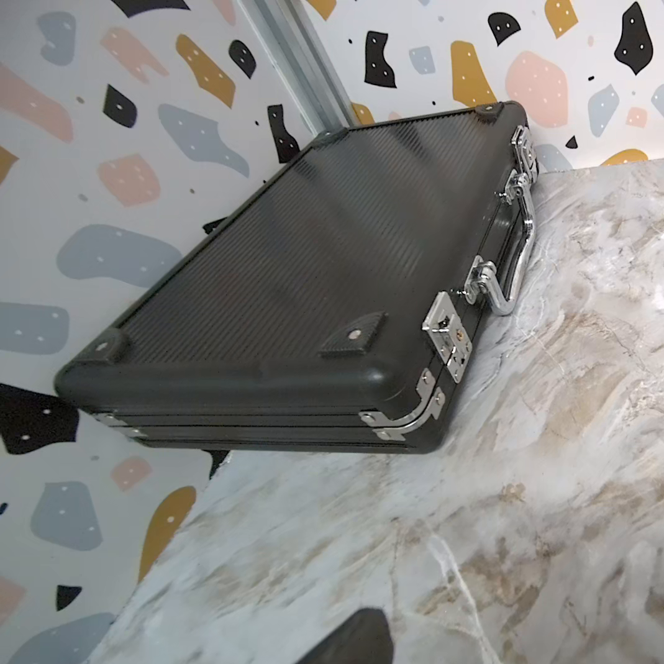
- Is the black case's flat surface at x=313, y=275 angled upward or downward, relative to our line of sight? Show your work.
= Normal (right, down, forward): (-0.51, -0.70, -0.50)
Result: Upward.
